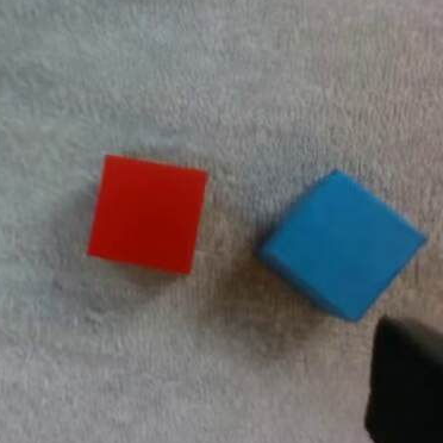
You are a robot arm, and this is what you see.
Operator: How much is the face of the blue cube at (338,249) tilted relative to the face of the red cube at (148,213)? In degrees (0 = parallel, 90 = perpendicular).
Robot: 1°
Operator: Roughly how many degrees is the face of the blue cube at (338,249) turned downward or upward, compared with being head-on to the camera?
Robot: 1° upward
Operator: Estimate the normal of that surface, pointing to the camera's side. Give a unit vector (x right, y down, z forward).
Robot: (0.07, -0.05, -1.00)
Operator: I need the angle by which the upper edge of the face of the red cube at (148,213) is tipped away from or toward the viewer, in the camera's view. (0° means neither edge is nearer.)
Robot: 4° away from the viewer
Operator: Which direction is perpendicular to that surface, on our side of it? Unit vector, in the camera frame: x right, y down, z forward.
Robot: (0.04, -0.06, -1.00)
